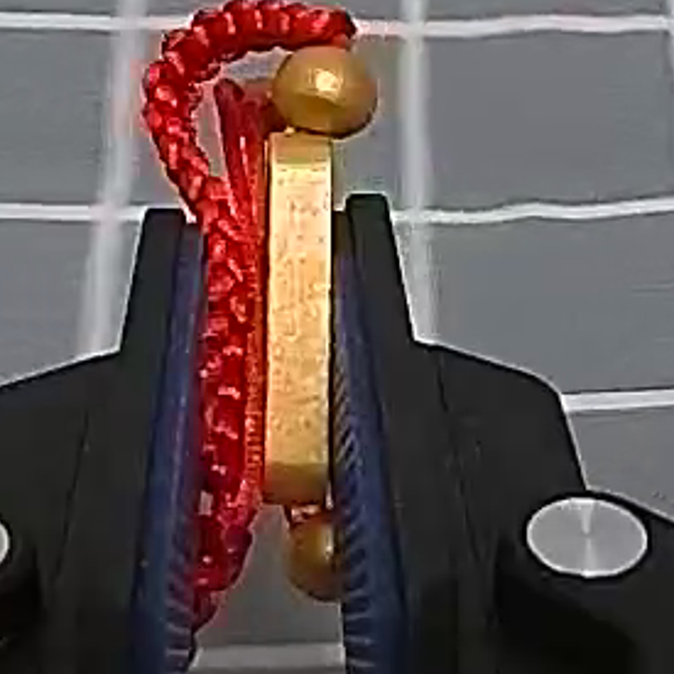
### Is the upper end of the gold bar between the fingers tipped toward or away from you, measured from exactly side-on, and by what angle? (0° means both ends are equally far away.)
Away by 22°.

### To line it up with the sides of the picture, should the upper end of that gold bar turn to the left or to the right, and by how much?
0°.

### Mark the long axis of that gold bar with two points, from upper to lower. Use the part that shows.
(295, 131) and (298, 508)

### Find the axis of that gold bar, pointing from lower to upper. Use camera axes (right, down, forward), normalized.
[-0.02, -0.93, 0.37]

